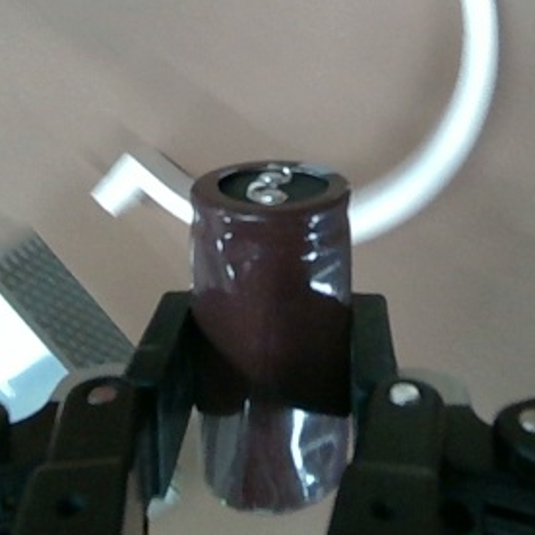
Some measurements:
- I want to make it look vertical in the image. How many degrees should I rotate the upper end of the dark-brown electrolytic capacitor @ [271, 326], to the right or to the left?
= Turn it 1 degree left.
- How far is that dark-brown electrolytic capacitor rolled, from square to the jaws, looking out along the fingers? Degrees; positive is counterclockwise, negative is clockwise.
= -2
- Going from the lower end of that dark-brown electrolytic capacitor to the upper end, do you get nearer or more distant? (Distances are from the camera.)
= Nearer.
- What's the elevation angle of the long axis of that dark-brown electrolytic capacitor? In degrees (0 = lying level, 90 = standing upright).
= 5 degrees.
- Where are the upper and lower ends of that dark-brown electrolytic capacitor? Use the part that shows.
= [273, 163] and [269, 511]
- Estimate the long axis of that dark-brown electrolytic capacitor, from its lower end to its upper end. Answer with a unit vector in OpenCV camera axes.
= (0.00, -0.93, -0.36)
